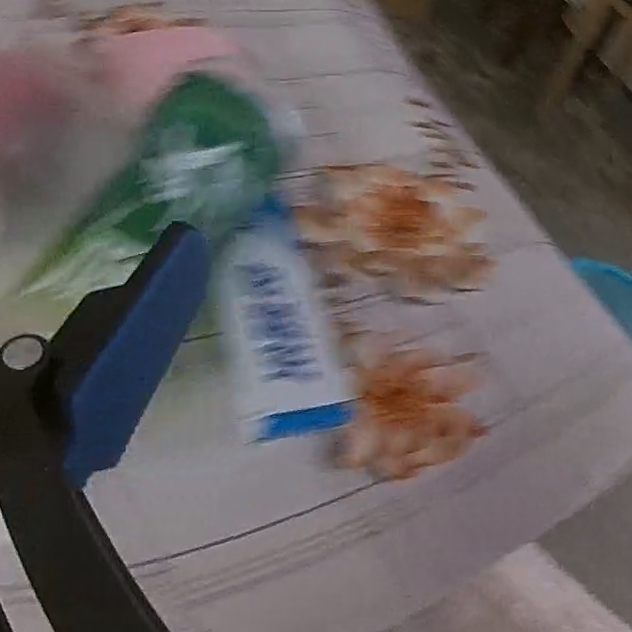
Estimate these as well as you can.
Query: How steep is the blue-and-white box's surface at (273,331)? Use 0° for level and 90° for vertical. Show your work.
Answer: Normal (right, down, forward): x=0.26, y=-0.52, z=-0.82
Up: x=0.23, y=-0.53, z=-0.82
Result: 2 degrees
